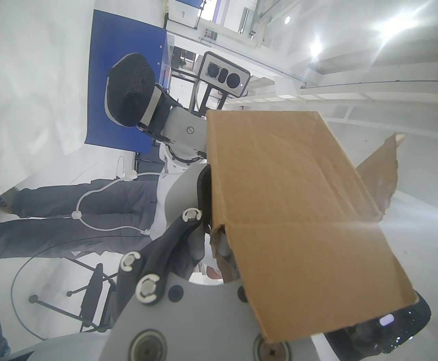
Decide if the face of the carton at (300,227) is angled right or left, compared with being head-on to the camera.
right
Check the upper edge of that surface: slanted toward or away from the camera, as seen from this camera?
away from the camera
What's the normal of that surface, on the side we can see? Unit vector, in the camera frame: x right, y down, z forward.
[0.07, -0.57, -0.82]
